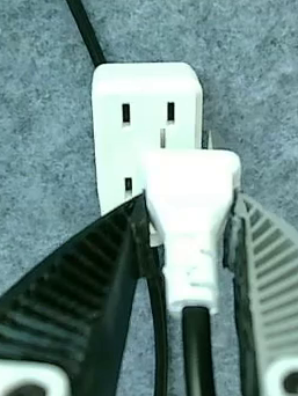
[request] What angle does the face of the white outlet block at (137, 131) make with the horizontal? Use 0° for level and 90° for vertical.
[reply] 7°
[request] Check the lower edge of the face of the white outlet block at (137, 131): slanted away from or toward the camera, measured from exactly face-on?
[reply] away from the camera
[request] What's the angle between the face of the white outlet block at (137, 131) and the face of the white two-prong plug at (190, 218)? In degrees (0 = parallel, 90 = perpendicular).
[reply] 55°
